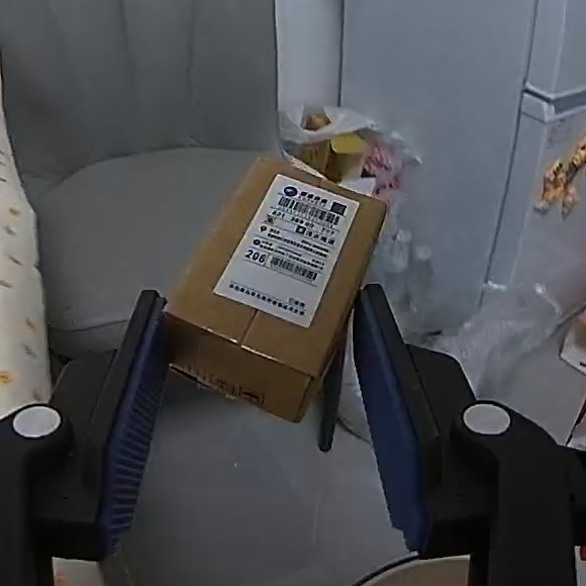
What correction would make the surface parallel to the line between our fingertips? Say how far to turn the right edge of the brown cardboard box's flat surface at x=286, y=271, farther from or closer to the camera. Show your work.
Normal (right, down, forward): [0.17, -0.46, -0.87]
Line between the fingertips: [1.00, 0.00, 0.07]
Result: Turn it 6 degrees closer to the camera
